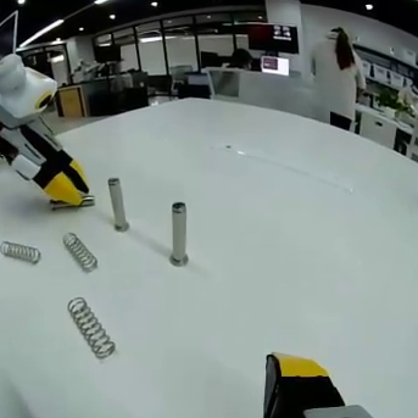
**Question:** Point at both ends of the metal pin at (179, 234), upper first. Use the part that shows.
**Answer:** (179, 202) and (179, 266)

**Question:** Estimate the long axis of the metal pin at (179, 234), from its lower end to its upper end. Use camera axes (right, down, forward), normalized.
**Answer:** (0.06, -0.84, -0.54)

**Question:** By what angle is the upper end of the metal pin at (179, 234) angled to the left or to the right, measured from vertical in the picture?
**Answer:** 0°

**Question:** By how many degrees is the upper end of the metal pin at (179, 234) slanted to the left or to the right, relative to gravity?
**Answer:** 0°

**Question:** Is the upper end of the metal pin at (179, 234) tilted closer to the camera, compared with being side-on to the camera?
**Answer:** Yes

